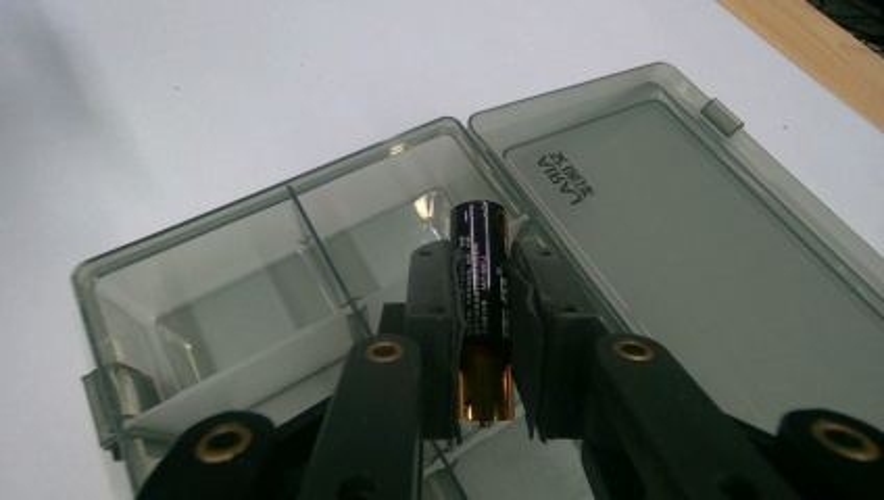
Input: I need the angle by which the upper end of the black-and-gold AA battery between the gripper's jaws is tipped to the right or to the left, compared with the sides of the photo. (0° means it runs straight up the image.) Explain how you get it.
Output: Ends: upper (480, 201); lower (490, 423)
Result: 2° to the left
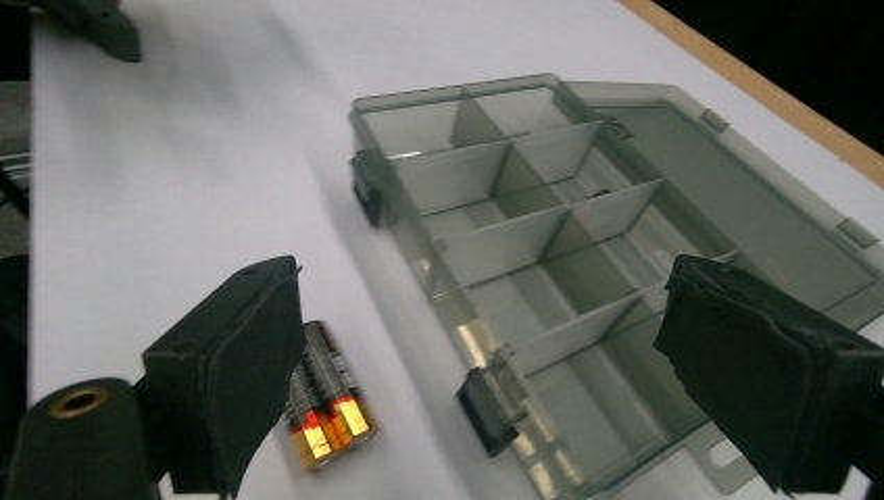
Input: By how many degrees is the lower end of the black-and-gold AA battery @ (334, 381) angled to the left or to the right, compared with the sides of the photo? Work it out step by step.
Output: Ends: lower (360, 441); upper (309, 323)
Result: 23° to the right
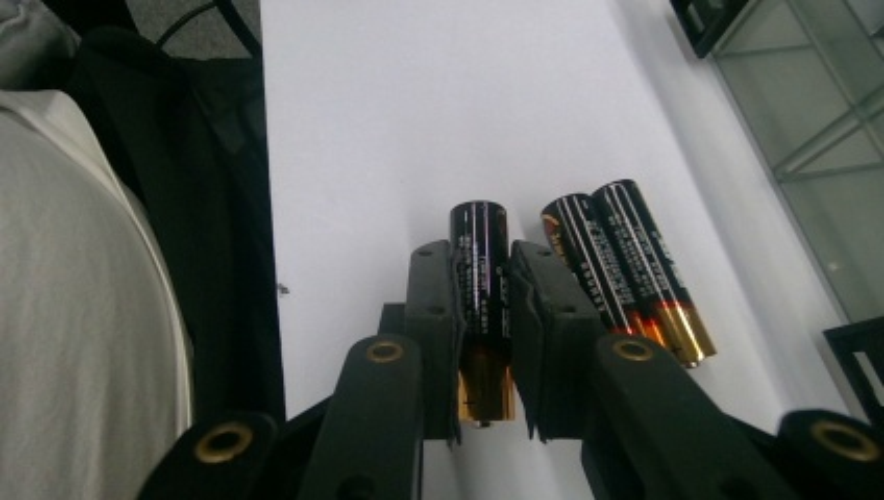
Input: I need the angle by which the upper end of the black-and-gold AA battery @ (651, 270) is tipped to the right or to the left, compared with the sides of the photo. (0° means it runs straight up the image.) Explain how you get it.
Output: Ends: upper (610, 183); lower (695, 365)
Result: 25° to the left
